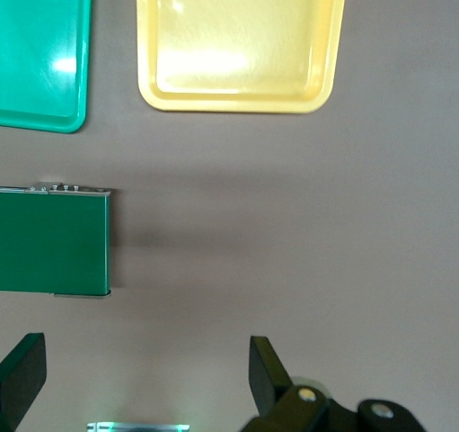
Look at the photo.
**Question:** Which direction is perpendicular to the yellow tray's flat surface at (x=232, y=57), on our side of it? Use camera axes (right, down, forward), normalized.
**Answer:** x=0.15, y=0.29, z=-0.94

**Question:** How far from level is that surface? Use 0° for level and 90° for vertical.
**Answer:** 1 degree

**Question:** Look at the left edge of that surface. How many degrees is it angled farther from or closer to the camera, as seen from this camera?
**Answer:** closer by 9 degrees

